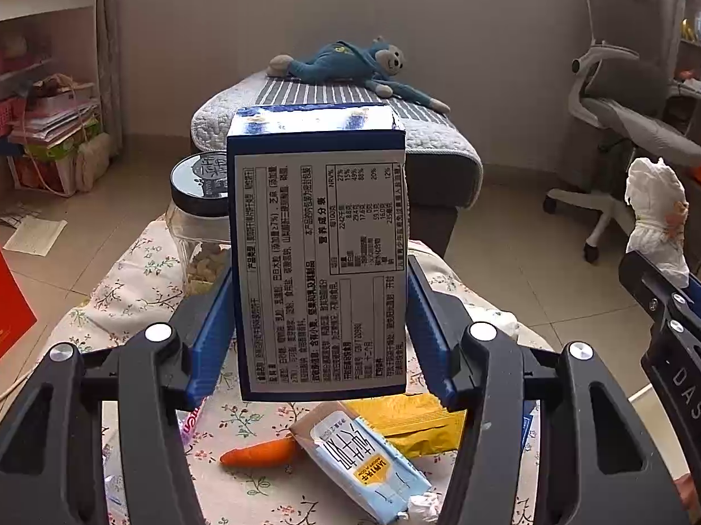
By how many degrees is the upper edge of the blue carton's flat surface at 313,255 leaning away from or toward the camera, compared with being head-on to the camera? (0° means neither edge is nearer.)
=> 8 degrees toward the camera
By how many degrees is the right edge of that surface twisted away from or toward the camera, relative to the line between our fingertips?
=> 1 degree away from the camera
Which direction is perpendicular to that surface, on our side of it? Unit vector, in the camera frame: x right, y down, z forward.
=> x=0.11, y=0.16, z=-0.98
